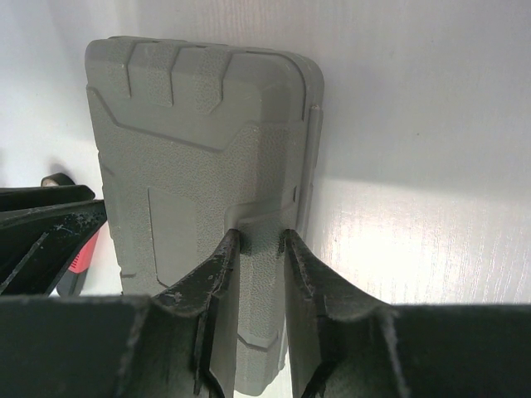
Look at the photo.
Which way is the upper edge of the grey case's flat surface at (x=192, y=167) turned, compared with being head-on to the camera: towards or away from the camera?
towards the camera
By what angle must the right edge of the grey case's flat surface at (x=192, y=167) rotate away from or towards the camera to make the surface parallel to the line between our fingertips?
turn it away from the camera by 29°
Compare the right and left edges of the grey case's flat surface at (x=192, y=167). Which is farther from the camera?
the left edge
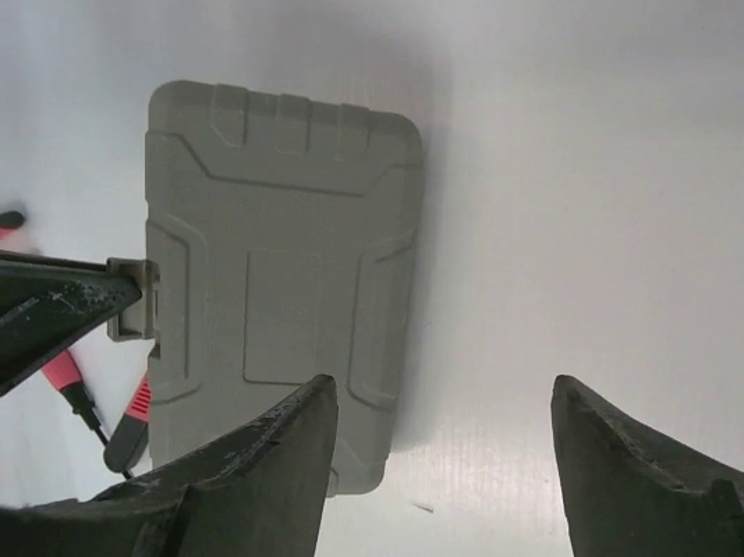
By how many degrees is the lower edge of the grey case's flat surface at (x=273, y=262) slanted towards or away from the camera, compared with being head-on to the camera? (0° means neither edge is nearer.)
away from the camera by 7°
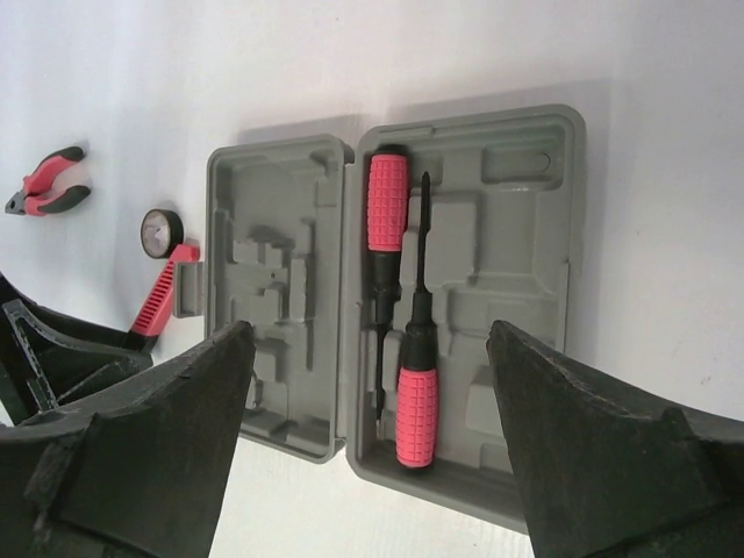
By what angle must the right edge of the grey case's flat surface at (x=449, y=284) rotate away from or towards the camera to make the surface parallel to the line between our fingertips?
turn it away from the camera by 28°
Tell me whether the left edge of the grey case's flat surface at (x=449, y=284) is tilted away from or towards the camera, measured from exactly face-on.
away from the camera
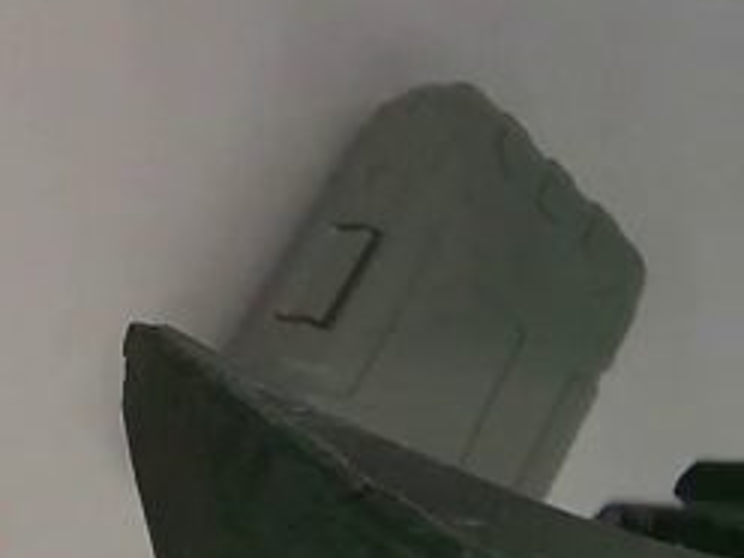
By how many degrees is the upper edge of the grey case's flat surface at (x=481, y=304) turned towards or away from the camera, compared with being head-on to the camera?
away from the camera by 6°
